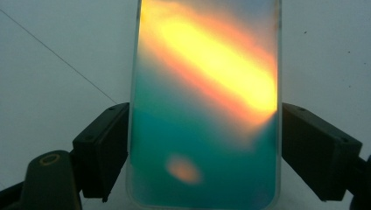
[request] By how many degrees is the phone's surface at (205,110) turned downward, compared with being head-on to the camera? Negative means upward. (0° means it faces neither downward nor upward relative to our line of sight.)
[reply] -3
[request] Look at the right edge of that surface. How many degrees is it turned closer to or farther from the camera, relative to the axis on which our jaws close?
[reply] farther from the camera by 1 degree
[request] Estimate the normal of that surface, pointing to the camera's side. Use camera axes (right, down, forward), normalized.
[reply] [0.02, -0.08, -1.00]
